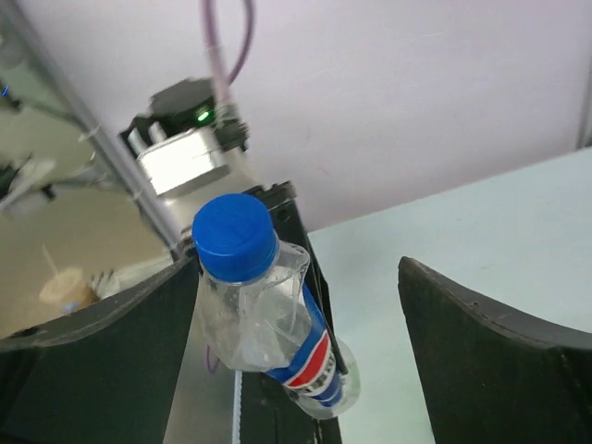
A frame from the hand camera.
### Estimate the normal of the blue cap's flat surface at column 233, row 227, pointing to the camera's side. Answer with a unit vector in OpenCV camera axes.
x=-0.13, y=-0.59, z=-0.80

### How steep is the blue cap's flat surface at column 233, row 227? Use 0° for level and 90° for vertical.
18 deg.

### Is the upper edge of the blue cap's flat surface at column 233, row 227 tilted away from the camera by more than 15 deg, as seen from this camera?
Yes.

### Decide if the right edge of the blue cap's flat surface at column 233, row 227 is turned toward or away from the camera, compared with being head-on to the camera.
Toward.

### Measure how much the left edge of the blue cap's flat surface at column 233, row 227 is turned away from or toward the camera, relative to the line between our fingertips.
6 deg away.

